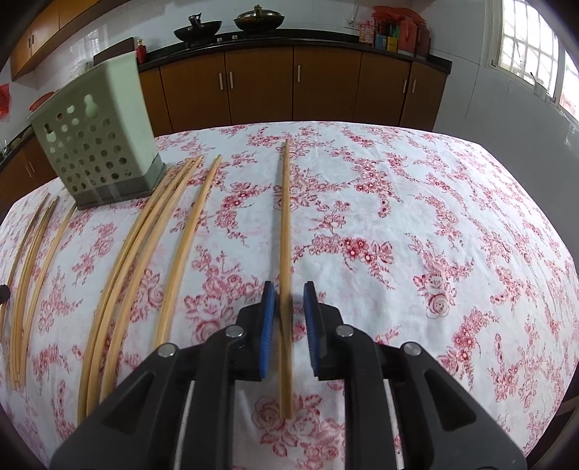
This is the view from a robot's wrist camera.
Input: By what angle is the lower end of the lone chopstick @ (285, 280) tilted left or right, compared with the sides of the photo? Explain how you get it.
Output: Ends: lower (285, 419); upper (285, 139)
Result: 0 degrees.
